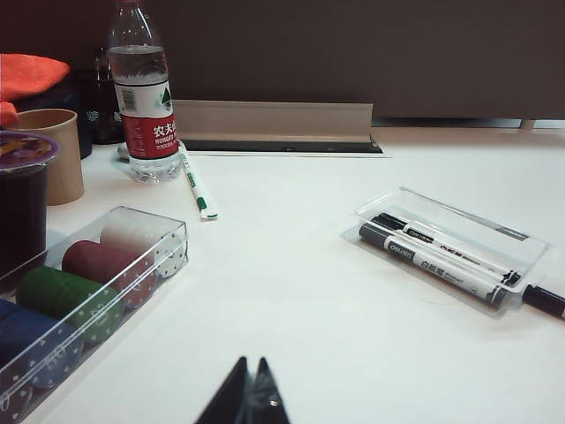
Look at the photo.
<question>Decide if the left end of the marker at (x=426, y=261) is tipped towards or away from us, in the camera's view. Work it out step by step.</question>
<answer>Ends: left (x=360, y=228); right (x=502, y=299)
Axis, right to left (right, down, forward): [-0.68, -0.37, 0.63]
Result: Away.</answer>
